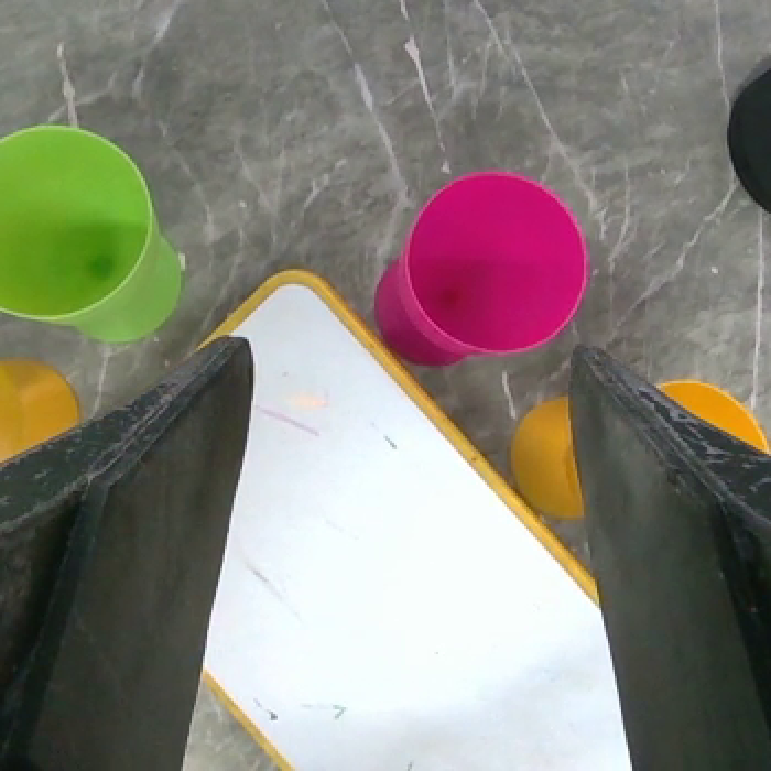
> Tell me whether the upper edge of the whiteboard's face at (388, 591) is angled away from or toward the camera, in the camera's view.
toward
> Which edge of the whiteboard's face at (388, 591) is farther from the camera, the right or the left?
left
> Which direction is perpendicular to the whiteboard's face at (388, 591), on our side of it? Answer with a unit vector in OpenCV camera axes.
[-0.29, 0.35, -0.89]
